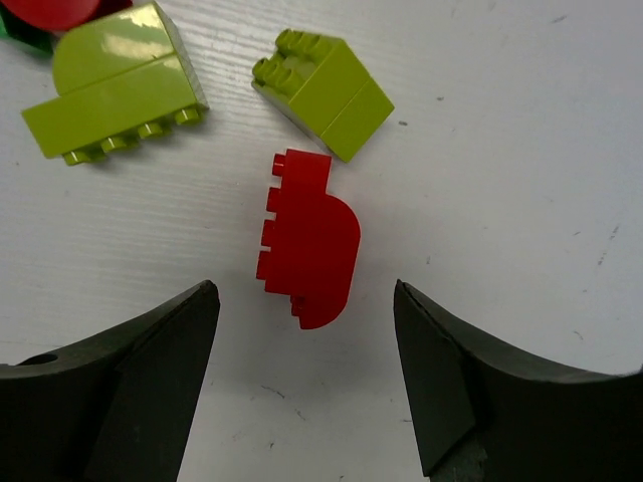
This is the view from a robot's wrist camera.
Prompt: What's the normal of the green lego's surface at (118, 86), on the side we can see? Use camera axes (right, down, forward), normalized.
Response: [0.12, 0.24, -0.96]

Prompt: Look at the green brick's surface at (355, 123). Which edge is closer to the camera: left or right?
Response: The left edge

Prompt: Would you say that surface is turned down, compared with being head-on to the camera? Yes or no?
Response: Yes

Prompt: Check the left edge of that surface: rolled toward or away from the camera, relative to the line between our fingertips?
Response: Toward the camera

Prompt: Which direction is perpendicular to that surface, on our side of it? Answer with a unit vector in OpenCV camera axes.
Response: [0.43, 0.50, -0.75]

